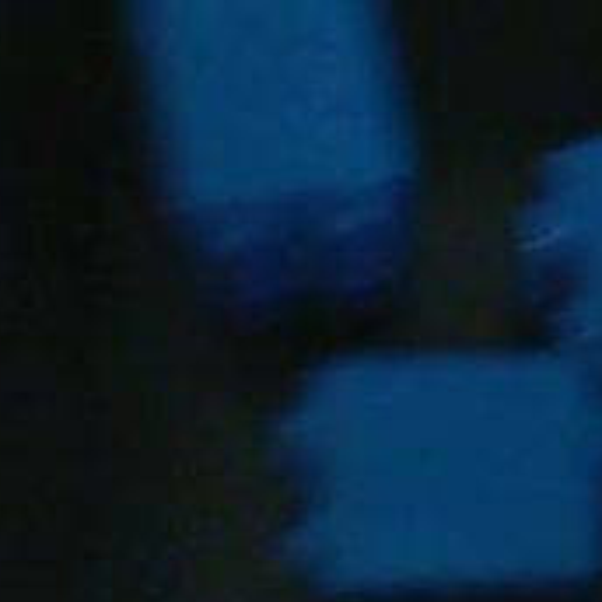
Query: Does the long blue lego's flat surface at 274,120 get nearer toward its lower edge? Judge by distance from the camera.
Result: Yes
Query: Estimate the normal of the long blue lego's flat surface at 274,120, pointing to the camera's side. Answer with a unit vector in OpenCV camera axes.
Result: (-0.06, -0.45, -0.89)
